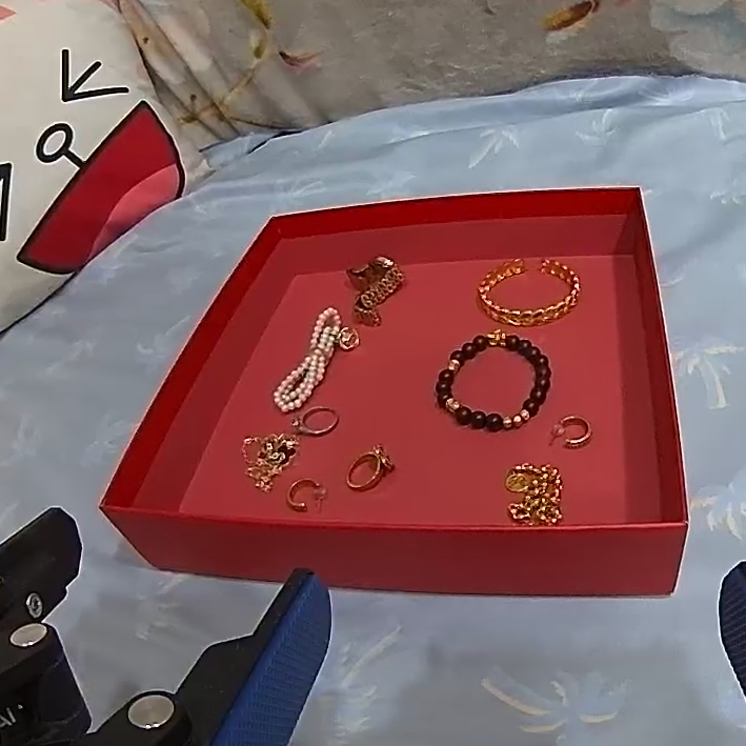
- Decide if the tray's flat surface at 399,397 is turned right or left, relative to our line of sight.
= Left.
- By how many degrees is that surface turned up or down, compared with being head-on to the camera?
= Up by 45°.
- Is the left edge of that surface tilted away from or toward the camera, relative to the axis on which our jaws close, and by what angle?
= Away from the camera by 5°.
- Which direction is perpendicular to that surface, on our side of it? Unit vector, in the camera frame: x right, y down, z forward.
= [-0.25, -0.72, -0.65]
